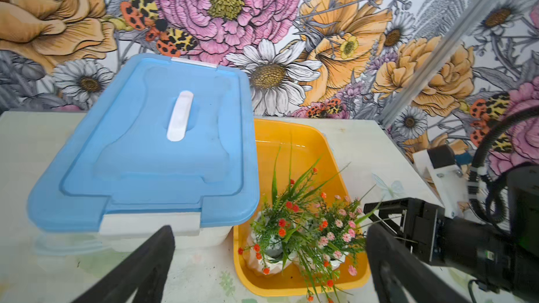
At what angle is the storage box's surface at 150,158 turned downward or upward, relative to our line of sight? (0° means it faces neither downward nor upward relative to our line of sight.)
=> up by 38°
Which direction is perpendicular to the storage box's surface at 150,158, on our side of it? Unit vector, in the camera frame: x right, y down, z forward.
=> (0.24, -0.63, -0.74)
